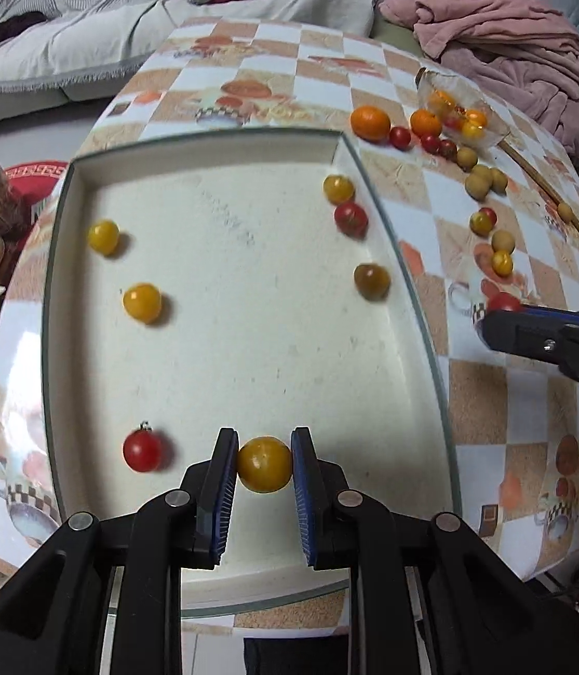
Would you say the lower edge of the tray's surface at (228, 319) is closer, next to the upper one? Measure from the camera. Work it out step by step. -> Normal (right, down, forward): x=0.18, y=-0.28, z=-0.94
Result: Yes.
